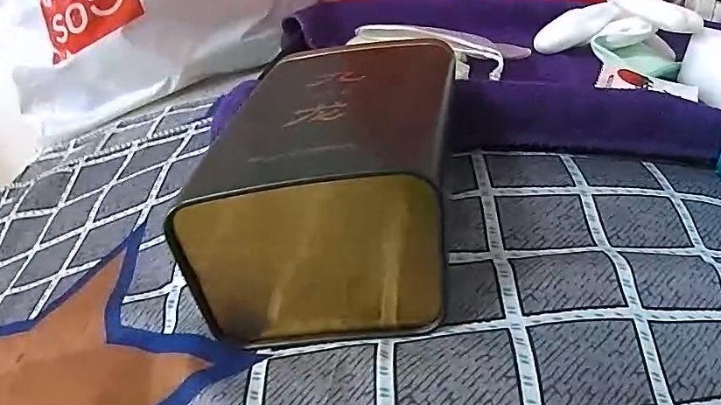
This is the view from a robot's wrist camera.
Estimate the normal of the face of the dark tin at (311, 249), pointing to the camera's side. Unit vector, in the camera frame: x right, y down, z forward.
x=-0.11, y=0.58, z=-0.81

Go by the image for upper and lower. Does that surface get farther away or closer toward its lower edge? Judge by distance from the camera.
farther away

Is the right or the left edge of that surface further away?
the left edge

